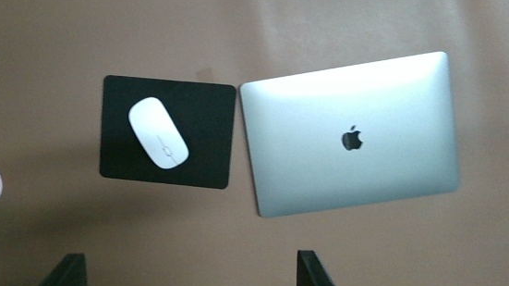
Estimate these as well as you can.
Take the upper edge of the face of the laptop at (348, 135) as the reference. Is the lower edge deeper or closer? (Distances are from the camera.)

Deeper.

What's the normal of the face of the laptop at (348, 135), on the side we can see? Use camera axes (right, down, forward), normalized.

x=0.05, y=0.16, z=-0.99

